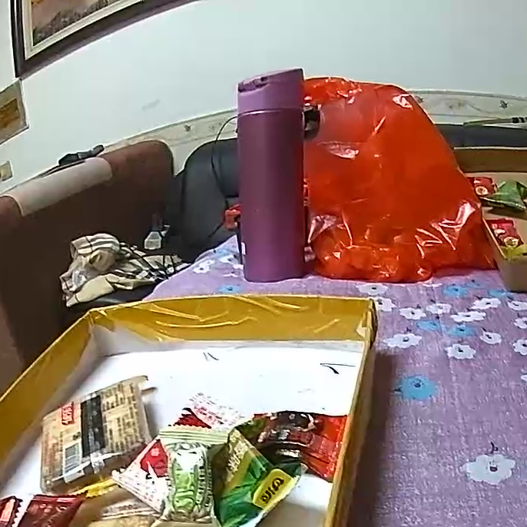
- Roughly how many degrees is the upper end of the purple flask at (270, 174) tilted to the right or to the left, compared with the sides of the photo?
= 2 deg left
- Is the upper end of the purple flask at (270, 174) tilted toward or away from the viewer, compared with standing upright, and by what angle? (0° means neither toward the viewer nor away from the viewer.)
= 8 deg away
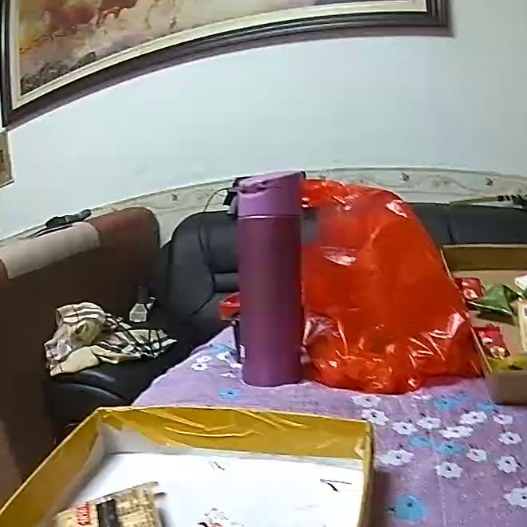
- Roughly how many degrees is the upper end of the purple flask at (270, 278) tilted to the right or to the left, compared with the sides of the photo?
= 2 deg left
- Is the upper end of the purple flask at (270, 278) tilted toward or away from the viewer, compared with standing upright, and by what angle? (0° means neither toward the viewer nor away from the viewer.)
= 7 deg away
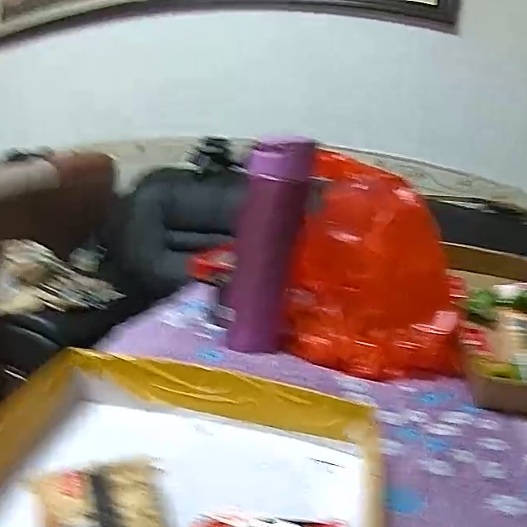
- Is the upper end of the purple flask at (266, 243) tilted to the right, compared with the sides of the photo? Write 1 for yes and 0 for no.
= 1
